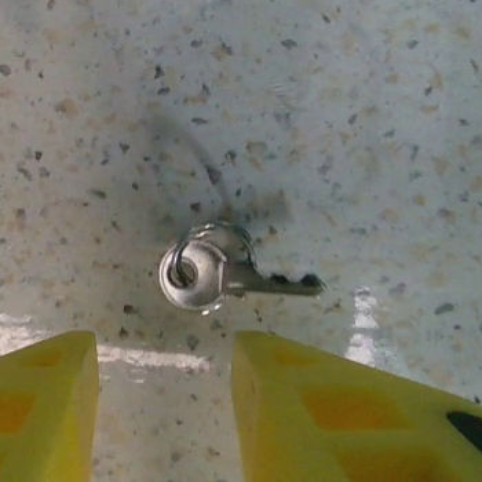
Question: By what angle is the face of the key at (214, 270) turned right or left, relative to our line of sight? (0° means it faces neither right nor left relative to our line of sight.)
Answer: left by 3°

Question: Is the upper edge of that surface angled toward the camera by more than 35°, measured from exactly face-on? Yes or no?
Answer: no

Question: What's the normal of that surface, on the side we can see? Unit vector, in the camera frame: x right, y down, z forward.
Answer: (-0.01, 0.32, -0.95)

